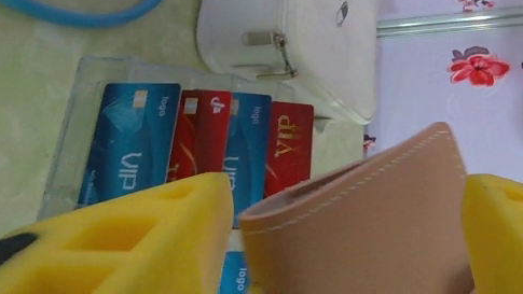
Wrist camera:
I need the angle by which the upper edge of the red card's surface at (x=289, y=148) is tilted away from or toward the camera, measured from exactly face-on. 6° away
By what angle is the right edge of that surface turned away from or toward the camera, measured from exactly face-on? 14° away
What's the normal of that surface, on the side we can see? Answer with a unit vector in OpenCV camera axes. x=0.18, y=-0.10, z=-0.98
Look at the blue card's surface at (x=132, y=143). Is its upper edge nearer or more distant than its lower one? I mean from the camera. more distant
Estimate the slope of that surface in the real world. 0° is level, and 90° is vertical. 79°
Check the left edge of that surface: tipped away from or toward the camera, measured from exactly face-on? away
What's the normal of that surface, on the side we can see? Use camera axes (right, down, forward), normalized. x=-0.32, y=-0.12, z=-0.94
